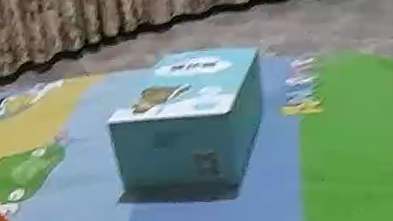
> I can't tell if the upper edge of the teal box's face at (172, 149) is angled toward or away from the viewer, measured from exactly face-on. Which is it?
toward the viewer
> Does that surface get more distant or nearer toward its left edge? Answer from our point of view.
more distant
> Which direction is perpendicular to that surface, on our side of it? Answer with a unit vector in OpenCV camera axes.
(-0.25, 0.36, -0.90)
